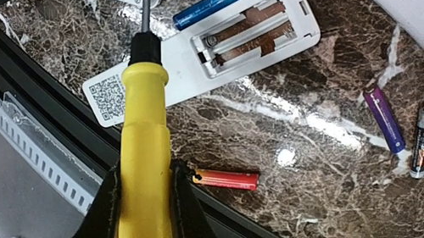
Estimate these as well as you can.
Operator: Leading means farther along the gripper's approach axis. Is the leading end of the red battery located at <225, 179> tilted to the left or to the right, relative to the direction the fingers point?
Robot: to the left
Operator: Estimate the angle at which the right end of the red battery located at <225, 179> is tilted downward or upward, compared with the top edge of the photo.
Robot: 6° downward
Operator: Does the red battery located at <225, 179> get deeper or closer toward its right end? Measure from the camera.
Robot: closer
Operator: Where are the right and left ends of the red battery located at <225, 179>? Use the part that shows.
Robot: <258, 182> and <193, 175>
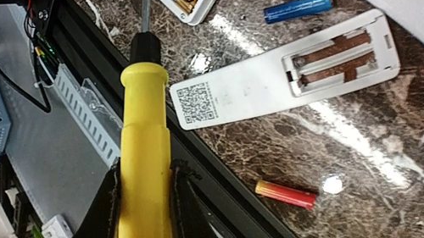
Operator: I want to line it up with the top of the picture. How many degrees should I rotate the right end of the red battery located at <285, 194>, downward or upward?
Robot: turn it 16° upward
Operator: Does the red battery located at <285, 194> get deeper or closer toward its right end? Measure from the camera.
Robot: closer
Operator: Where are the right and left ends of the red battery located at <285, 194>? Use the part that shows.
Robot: <314, 202> and <256, 186>
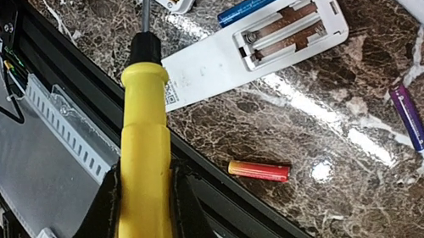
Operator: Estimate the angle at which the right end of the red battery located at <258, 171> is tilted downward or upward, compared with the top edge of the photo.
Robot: 7° downward
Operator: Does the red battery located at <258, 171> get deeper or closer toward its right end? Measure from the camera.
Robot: closer
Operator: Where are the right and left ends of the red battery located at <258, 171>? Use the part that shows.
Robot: <289, 174> and <228, 167>
